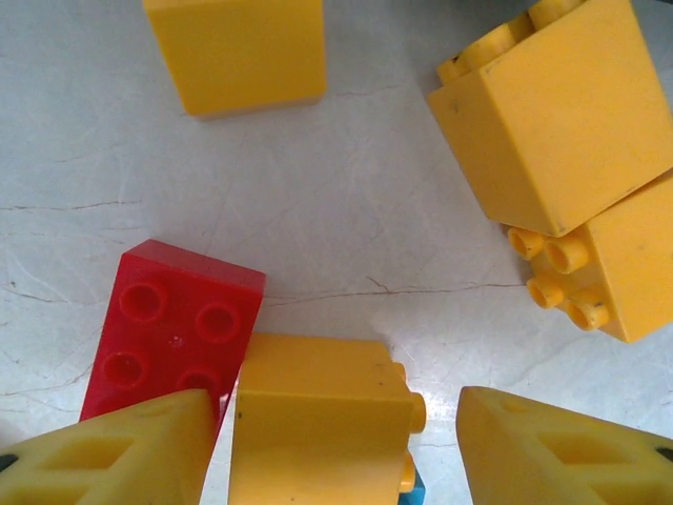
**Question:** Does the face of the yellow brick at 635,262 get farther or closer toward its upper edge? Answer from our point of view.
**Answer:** Closer.

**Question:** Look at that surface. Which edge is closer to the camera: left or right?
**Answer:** The left edge.

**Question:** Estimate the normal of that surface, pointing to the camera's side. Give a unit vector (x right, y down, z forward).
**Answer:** x=0.11, y=0.20, z=-0.97

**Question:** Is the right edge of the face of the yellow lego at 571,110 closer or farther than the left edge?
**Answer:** Farther.

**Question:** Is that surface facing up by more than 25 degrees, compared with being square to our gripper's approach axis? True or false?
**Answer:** False.

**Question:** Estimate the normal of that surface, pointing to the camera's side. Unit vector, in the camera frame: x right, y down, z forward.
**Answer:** x=0.11, y=0.20, z=-0.97

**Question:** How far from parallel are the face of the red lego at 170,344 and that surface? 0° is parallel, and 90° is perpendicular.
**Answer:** 3 degrees.

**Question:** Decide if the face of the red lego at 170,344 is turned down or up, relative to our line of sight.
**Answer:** Down.

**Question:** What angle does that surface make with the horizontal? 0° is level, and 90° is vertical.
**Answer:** 3 degrees.

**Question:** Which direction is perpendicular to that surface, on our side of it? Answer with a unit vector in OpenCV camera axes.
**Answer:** x=0.17, y=0.19, z=-0.97

